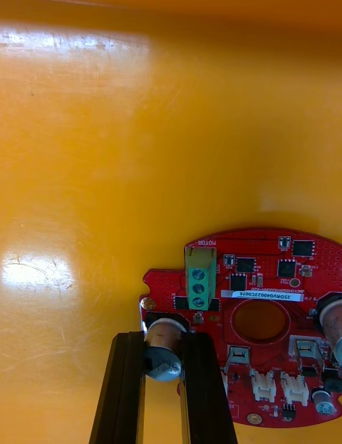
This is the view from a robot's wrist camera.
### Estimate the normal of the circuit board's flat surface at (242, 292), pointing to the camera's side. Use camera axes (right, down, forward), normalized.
x=-0.10, y=0.29, z=-0.95

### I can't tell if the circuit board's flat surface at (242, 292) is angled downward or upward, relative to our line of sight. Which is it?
Down.

